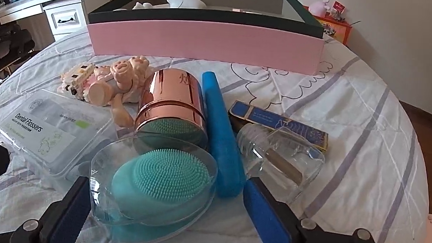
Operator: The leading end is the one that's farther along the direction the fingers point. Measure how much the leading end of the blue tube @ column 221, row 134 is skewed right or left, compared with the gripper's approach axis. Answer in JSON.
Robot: {"direction": "none", "degrees": 0}
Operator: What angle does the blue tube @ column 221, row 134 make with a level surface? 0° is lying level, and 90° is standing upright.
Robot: 2°
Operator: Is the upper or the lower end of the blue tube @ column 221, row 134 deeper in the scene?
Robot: Upper
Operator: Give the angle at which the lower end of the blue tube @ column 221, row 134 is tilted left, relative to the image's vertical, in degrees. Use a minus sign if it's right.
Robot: -12
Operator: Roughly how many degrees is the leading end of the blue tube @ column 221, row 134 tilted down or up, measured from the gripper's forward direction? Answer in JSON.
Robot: {"direction": "up", "degrees": 31}
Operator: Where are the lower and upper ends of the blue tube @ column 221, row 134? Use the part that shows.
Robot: column 233, row 197 and column 206, row 71
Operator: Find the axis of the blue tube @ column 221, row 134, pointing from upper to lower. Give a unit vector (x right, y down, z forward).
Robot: (0.15, 0.72, -0.68)
